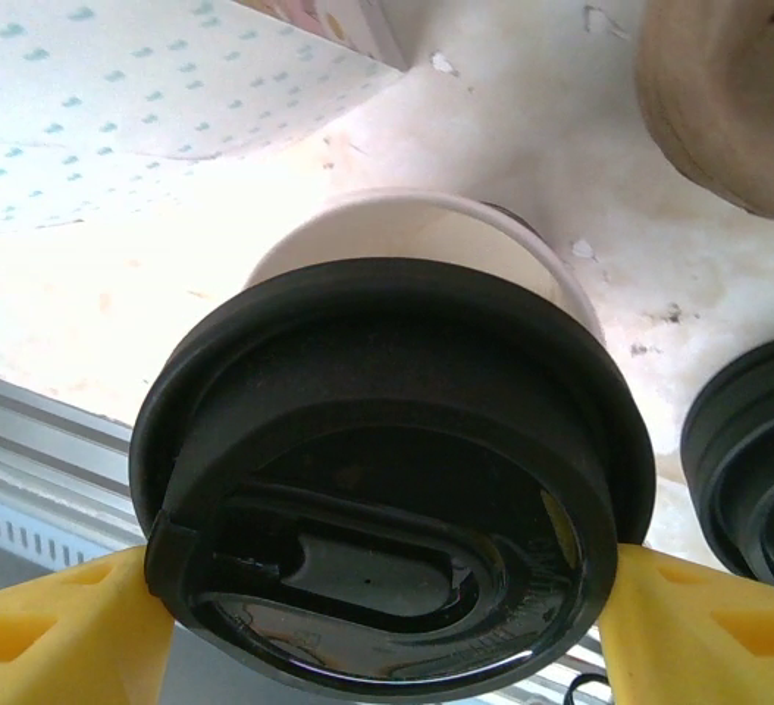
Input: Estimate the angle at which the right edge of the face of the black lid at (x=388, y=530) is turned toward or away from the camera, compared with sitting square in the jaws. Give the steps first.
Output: Normal (right, down, forward): x=-0.03, y=0.49, z=-0.87
Line between the fingertips: x=1.00, y=0.00, z=0.01
Result: Toward the camera by 2°
